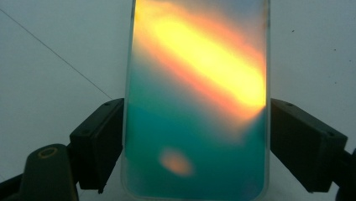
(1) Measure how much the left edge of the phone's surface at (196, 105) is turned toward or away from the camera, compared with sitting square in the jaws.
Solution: Toward the camera by 1 degree
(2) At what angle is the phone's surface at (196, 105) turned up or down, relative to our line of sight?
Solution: Up by 3 degrees
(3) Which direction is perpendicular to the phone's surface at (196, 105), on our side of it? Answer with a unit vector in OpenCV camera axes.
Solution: (0.02, -0.08, -1.00)
